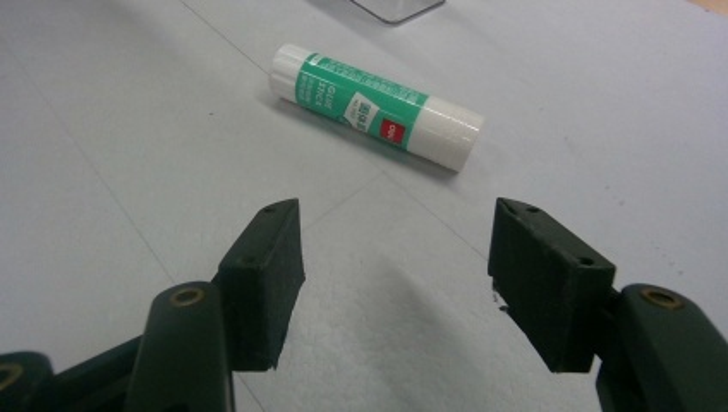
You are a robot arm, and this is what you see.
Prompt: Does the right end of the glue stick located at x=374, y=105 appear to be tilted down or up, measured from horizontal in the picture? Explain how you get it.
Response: Ends: right x=473, y=144; left x=272, y=66
Result: Down.

